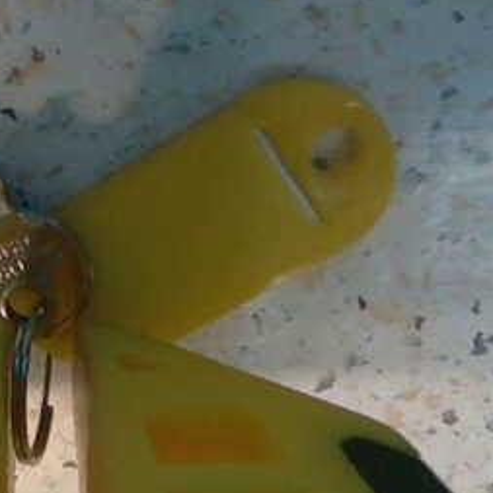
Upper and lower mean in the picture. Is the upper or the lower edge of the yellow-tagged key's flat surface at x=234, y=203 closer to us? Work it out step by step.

Normal (right, down, forward): x=0.27, y=0.44, z=-0.86
Result: the upper edge

